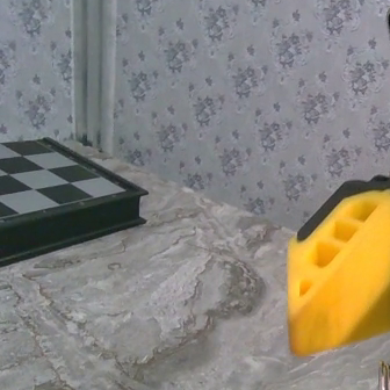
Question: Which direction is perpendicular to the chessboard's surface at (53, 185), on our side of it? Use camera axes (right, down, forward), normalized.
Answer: x=0.13, y=-0.90, z=-0.42

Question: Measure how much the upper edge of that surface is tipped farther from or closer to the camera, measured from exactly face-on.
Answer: Farther by 65 deg.

